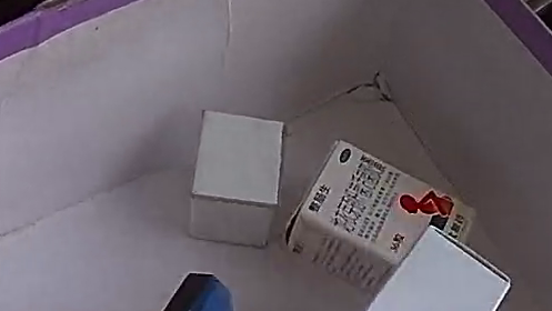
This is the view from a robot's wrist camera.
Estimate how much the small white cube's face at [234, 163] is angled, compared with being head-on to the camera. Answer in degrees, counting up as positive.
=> 28
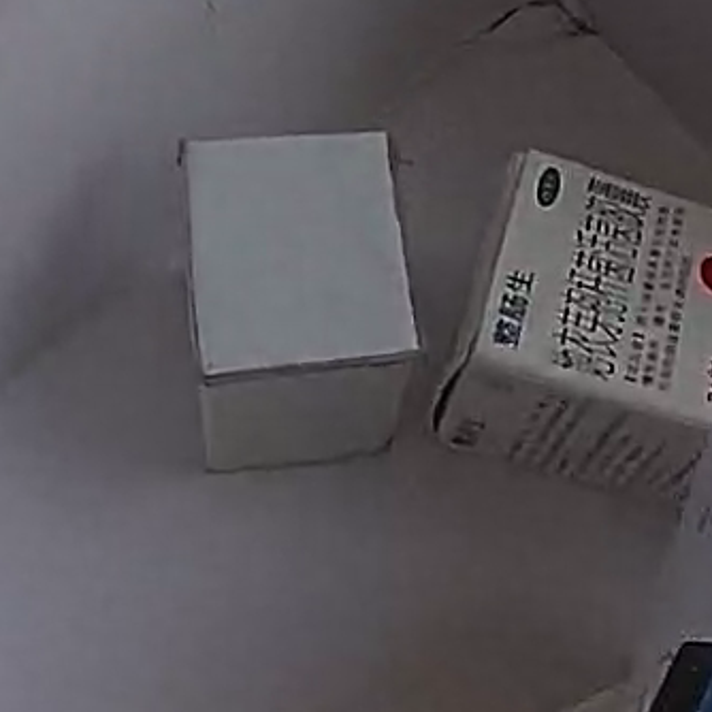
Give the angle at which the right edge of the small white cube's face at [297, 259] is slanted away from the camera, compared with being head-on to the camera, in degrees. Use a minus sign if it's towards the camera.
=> 2
